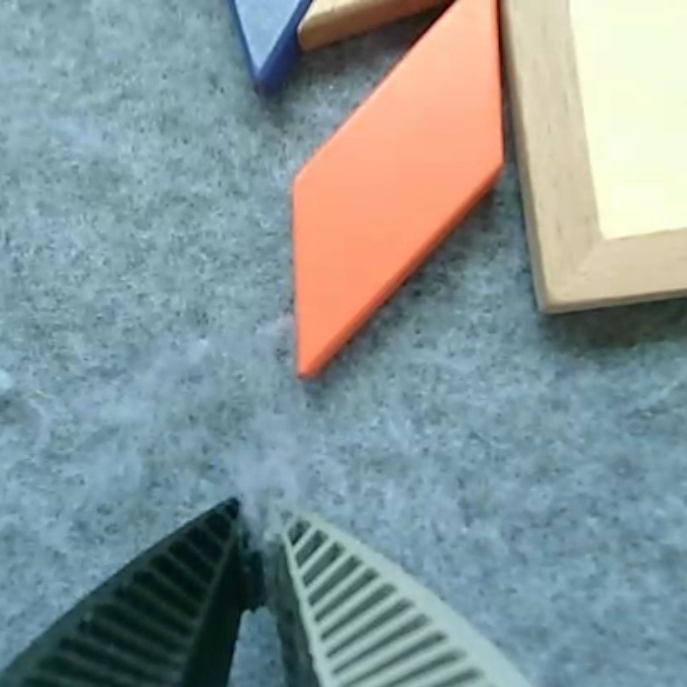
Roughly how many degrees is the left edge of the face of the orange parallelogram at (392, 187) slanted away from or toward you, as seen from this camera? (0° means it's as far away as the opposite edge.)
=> Away from me by 1°.
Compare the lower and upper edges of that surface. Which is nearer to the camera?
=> The lower edge.
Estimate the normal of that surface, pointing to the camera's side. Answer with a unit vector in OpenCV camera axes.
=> [-0.07, -0.14, -0.99]
